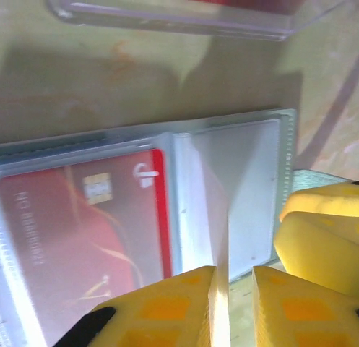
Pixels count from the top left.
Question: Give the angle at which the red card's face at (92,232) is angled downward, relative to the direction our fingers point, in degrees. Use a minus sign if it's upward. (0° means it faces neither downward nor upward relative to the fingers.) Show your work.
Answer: Normal (right, down, forward): [0.47, 0.31, -0.83]
Fingers: [0.18, -0.49, 0.86]
Result: -6

